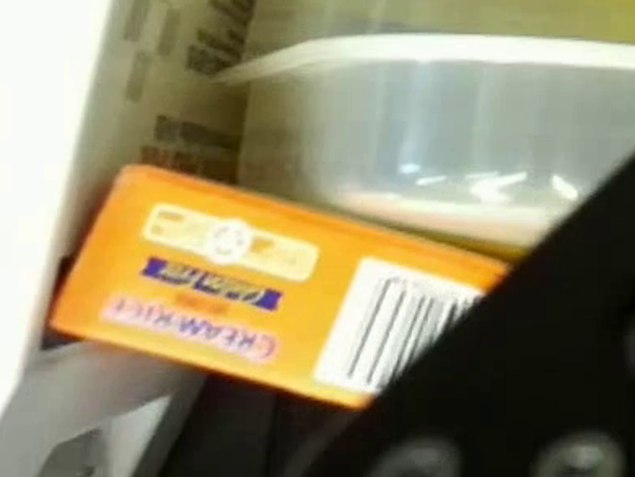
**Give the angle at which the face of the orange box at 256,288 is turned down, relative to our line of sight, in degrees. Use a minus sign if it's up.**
-1

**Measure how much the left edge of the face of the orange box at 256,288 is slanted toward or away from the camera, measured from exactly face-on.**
away by 11°

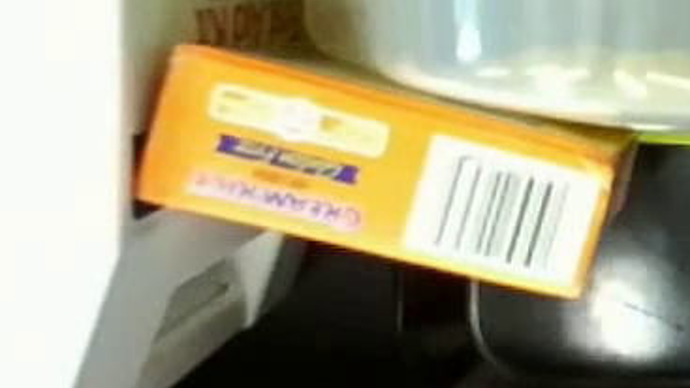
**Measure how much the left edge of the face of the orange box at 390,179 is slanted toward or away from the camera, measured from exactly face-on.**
away by 11°

